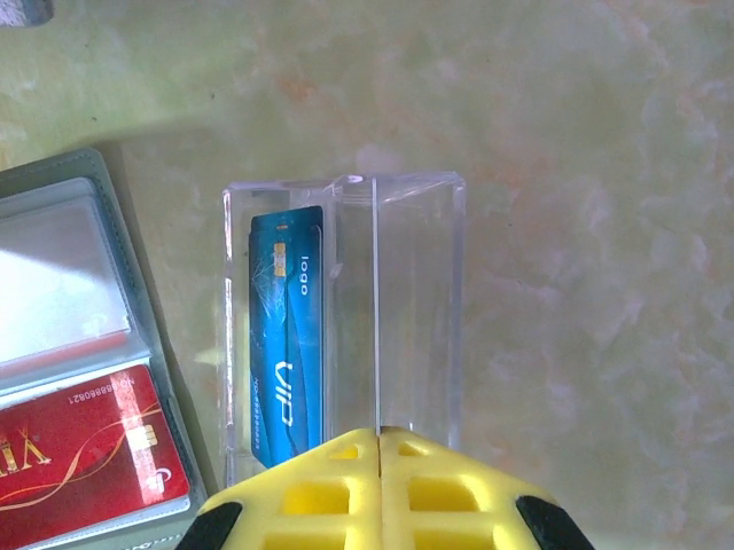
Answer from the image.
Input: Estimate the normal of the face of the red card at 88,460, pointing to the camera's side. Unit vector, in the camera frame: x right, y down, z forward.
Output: (-0.02, 0.04, -1.00)
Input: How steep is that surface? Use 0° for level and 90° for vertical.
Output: 1 degree
